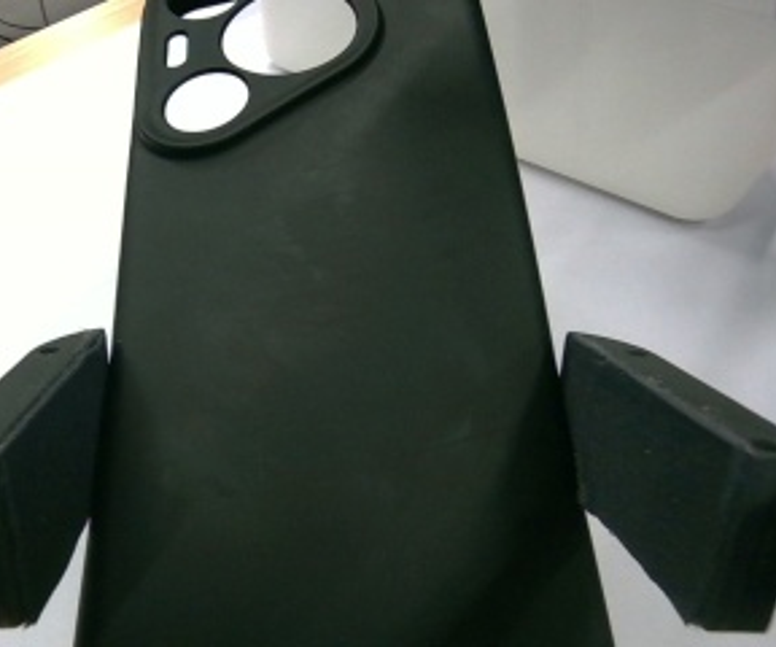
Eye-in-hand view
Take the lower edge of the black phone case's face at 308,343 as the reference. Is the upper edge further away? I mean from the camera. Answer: yes
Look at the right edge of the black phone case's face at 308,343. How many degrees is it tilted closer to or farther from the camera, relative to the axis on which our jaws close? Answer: closer by 1°
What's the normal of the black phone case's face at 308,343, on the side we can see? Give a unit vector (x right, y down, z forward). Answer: x=0.14, y=-0.34, z=-0.93
